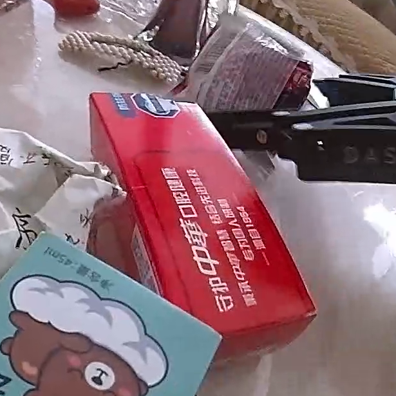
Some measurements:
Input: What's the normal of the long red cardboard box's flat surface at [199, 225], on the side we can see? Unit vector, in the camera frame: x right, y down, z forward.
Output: (0.31, -0.69, -0.66)
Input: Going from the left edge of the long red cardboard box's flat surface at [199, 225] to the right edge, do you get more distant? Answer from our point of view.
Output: yes
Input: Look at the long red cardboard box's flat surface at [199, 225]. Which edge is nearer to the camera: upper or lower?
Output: the lower edge
